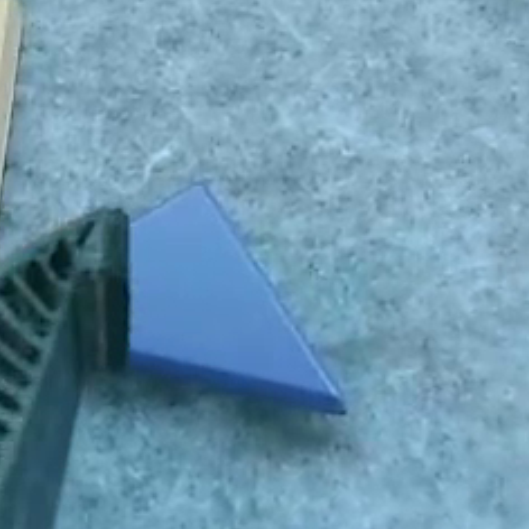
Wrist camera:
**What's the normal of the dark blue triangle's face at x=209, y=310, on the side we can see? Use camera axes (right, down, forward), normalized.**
x=-0.14, y=-0.36, z=-0.92

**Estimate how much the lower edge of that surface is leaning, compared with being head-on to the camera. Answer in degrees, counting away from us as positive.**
-19

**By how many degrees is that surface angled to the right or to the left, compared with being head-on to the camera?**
12° to the left

